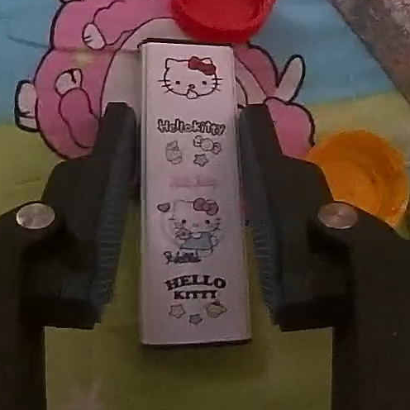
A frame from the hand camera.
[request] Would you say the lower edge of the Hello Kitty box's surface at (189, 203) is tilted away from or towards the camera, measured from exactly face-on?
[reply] towards
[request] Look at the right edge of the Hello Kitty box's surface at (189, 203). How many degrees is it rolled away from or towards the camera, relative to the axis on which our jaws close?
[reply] 8° away
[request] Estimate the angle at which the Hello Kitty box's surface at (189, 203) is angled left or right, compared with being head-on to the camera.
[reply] 9° right
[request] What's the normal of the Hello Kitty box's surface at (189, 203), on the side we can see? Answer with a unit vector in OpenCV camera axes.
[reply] x=0.18, y=-0.15, z=-0.97
